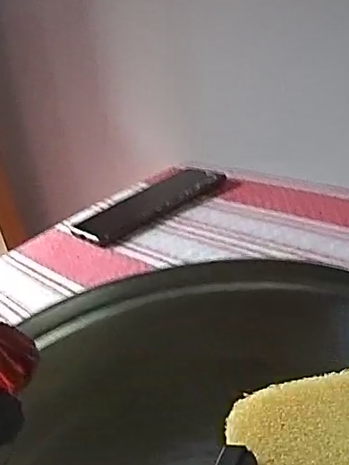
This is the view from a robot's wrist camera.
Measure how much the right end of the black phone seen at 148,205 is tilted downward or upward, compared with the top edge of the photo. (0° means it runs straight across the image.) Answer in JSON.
{"direction": "up", "degrees": 26}
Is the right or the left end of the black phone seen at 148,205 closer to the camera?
Left.
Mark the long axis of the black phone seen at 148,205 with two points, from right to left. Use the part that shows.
223,170 and 75,243
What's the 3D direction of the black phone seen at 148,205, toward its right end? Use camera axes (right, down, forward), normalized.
[0.80, -0.41, 0.44]
